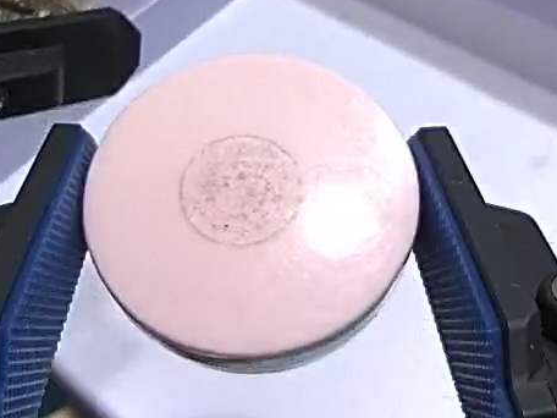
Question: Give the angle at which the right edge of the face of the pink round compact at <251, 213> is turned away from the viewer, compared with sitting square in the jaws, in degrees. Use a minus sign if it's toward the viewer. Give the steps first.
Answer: Normal (right, down, forward): [-0.05, -0.32, -0.94]
Line between the fingertips: [1.00, 0.00, 0.04]
Result: -5

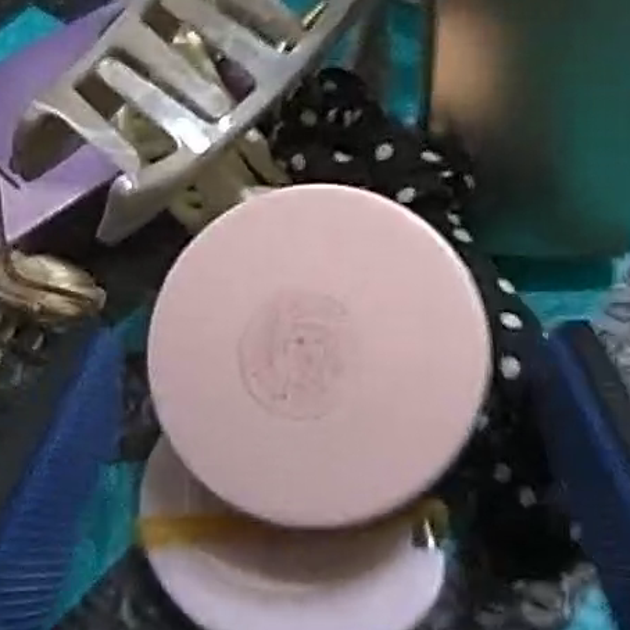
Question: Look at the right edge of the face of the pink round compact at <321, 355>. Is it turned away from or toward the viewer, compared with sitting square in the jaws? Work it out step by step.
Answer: Normal (right, down, forward): [-0.23, -0.11, -0.97]
Line between the fingertips: [1.00, 0.00, -0.01]
Result: toward the viewer

